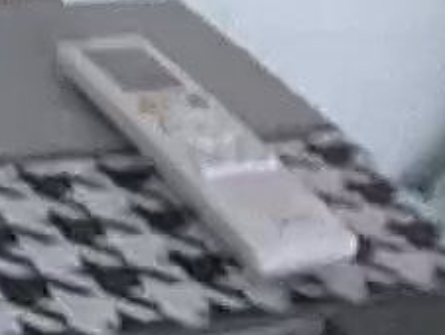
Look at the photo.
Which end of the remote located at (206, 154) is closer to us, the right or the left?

The right end

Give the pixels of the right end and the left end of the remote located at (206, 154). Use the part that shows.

(331, 284) and (74, 29)

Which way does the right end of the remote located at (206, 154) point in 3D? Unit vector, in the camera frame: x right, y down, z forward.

x=0.50, y=0.46, z=-0.73

